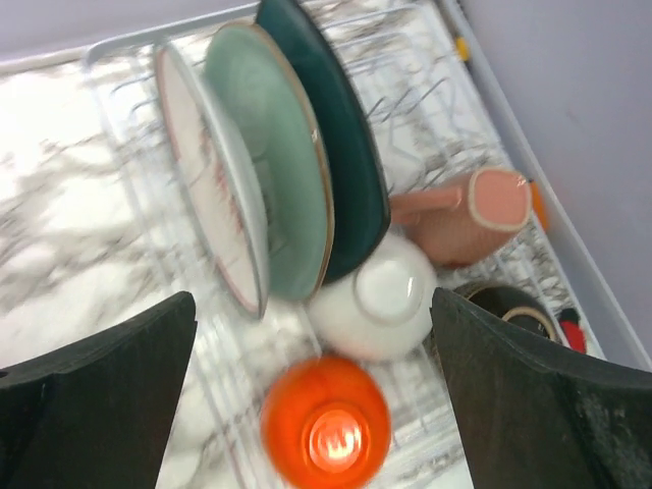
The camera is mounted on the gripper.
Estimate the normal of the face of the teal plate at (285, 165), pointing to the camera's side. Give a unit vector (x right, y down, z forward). (-0.87, 0.29, -0.40)
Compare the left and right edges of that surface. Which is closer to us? Right
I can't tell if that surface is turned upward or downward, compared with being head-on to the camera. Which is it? Down
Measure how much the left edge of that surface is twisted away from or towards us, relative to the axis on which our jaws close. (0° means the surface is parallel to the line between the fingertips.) Away by 60 degrees
